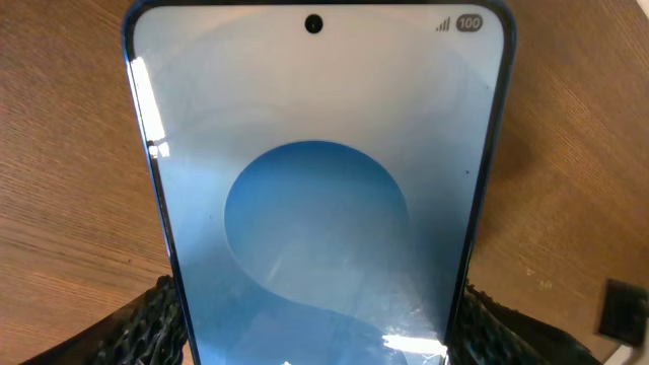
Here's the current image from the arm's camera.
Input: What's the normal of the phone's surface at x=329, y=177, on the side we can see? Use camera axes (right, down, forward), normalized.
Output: (-0.04, 0.38, -0.92)
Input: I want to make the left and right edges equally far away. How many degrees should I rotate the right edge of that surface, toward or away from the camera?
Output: turn it away from the camera by 1 degree
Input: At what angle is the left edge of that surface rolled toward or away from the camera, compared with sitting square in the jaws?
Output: away from the camera by 2 degrees
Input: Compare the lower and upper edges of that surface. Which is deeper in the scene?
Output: the lower edge
